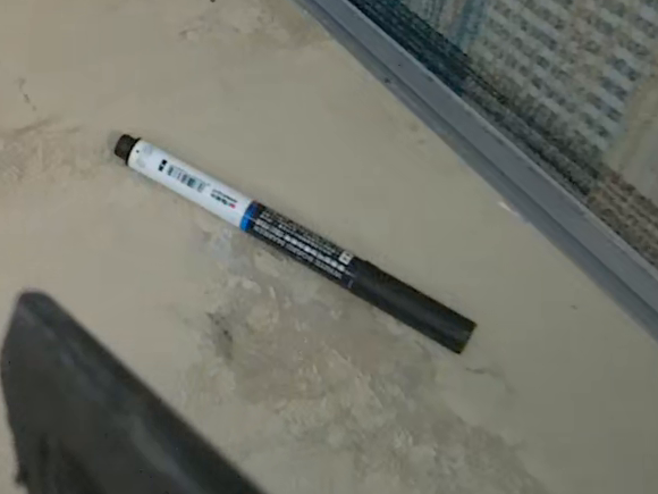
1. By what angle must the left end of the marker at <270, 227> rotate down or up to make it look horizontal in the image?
turn it 29 degrees down
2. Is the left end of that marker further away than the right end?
yes
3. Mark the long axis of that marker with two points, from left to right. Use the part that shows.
<117, 142> and <469, 338>
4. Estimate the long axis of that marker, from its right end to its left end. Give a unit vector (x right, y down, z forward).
x=-0.88, y=-0.46, z=0.10
